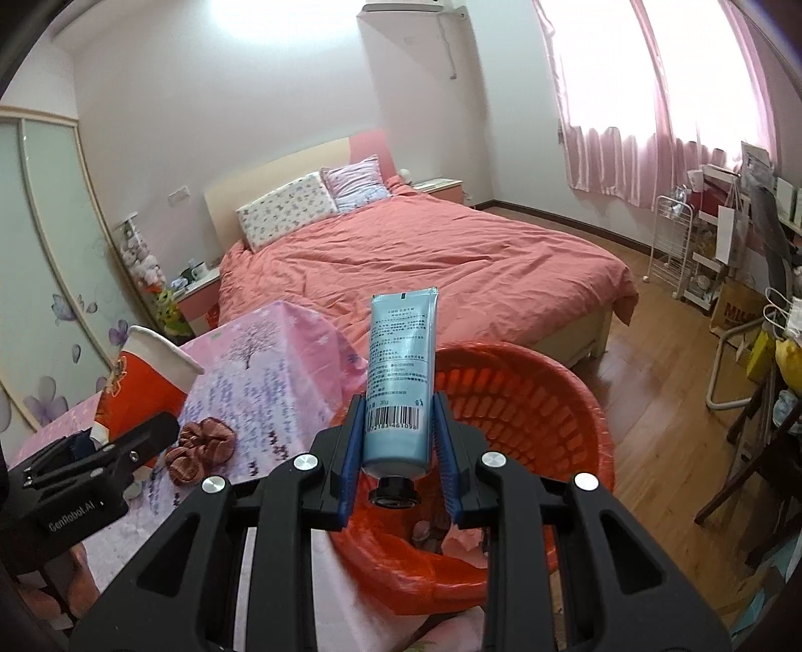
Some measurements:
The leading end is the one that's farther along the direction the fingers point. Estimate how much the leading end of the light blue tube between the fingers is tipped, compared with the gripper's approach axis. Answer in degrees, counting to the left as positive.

-3

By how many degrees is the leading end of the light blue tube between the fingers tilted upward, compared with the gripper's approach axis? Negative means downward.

34

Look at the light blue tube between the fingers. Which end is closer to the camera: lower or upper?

the lower end

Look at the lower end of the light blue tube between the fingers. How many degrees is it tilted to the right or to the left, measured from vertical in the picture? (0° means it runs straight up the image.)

to the left by 3°

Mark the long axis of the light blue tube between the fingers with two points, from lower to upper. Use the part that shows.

(x=395, y=480) and (x=404, y=285)

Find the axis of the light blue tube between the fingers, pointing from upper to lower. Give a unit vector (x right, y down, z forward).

x=-0.04, y=0.75, z=-0.66

